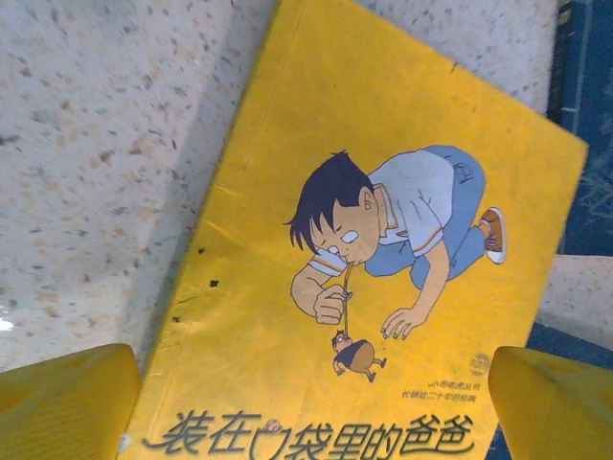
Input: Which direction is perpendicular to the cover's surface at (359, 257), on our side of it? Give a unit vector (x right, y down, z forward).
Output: (0.30, 0.08, -0.95)
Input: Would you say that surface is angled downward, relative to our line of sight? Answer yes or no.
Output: yes
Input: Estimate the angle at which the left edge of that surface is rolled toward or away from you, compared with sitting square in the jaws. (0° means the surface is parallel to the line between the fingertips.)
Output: 19 degrees toward
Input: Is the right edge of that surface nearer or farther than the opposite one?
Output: farther
